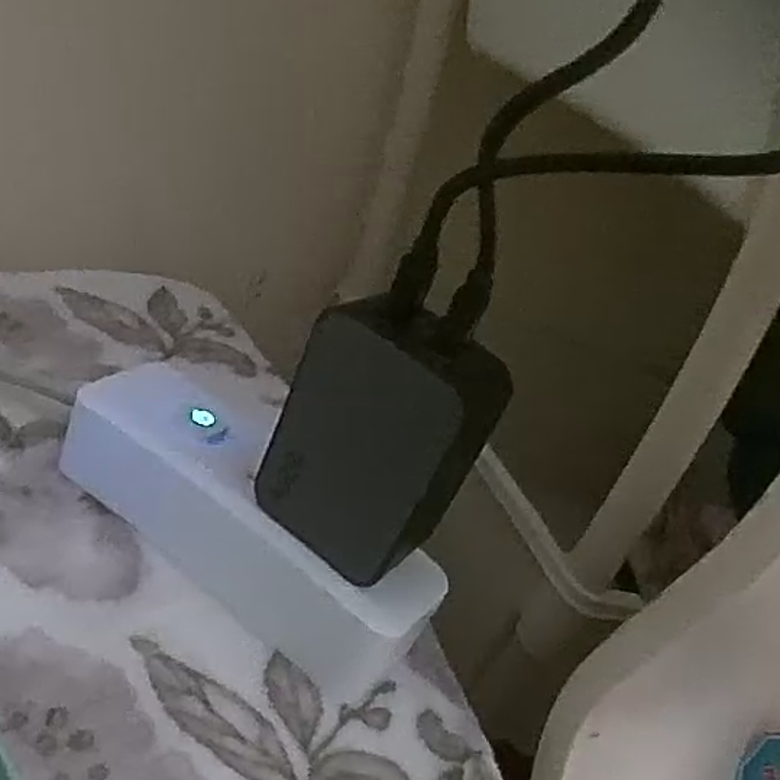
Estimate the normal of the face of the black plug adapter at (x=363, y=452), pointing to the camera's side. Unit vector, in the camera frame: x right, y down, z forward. (-0.41, 0.24, -0.88)
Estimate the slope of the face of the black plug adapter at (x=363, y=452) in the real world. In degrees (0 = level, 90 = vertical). 90°
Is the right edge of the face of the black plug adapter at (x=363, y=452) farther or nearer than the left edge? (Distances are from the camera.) Nearer
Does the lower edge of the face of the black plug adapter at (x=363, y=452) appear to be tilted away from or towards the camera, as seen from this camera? Away
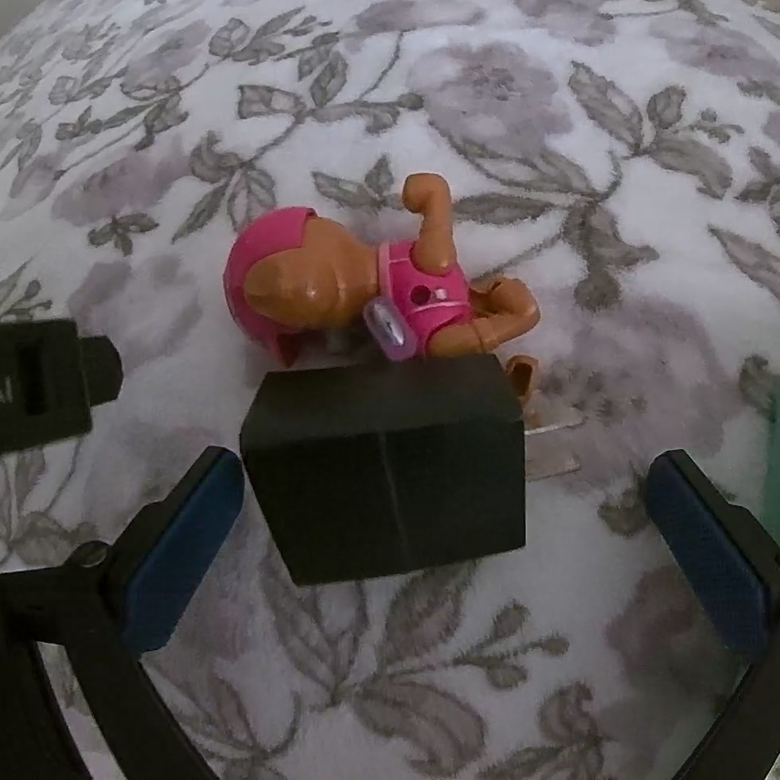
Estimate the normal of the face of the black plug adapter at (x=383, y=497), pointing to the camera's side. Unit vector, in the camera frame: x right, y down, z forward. (0.04, 0.42, -0.91)
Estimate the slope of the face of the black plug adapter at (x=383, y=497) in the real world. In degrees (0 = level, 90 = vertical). 45°
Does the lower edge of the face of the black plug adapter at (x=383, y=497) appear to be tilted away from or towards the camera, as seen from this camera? Away
